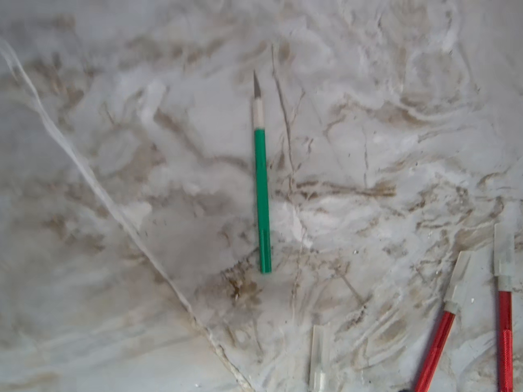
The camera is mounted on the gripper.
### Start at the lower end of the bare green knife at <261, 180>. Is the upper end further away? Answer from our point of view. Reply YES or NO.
YES

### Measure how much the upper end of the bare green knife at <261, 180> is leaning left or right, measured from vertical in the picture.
3 deg left

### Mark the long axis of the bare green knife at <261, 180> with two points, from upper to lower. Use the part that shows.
<255, 72> and <266, 273>

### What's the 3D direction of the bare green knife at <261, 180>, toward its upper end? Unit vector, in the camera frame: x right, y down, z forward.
[-0.05, -0.96, 0.27]

